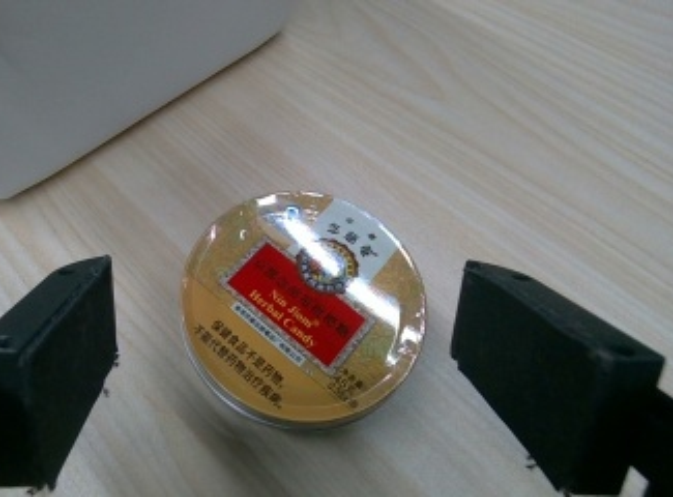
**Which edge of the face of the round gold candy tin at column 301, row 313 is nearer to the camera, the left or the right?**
Left.

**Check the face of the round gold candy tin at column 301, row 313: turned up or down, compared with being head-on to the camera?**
Up.

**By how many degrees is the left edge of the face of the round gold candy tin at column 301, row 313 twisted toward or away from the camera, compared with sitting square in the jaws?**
0 degrees.

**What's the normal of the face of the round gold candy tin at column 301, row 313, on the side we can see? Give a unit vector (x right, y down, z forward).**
x=0.20, y=-0.47, z=-0.86

